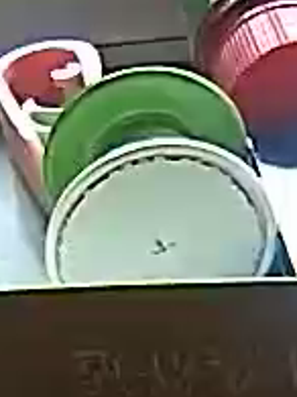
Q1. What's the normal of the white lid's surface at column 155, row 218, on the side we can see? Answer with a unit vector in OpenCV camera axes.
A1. x=0.07, y=0.38, z=-0.92

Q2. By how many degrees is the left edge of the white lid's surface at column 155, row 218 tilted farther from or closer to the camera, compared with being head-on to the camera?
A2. closer by 5 degrees

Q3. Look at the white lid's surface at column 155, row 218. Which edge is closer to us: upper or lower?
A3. upper

